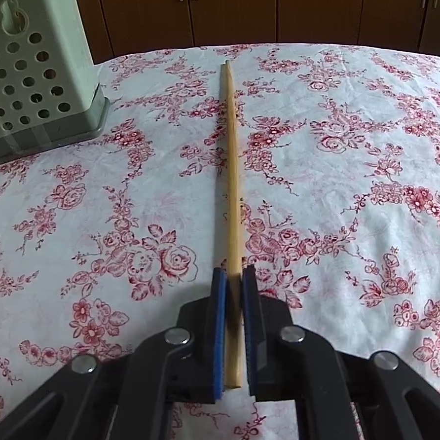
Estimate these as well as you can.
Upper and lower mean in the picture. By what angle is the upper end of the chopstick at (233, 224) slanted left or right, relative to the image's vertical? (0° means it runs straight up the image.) Left by 1 degree.
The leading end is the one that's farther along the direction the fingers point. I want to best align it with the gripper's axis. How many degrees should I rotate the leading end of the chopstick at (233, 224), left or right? Turn it right by 1 degree.
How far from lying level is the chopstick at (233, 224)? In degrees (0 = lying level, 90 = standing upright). 0 degrees.
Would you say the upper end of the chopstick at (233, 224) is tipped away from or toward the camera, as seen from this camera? Away from the camera.
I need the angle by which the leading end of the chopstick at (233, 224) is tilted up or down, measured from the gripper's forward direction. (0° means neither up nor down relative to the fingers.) Up by 35 degrees.
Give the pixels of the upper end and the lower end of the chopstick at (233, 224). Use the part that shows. (230, 60) and (237, 388)
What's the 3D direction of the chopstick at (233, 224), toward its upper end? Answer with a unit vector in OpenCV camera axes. (0.01, -0.80, 0.60)
